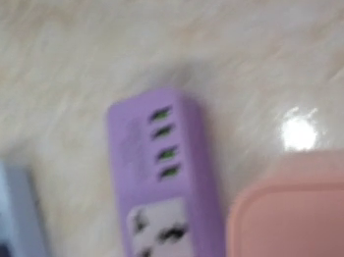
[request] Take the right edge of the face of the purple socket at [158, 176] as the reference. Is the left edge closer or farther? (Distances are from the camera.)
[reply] Farther
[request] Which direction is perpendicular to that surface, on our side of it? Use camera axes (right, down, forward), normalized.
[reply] x=-0.47, y=-0.12, z=-0.88
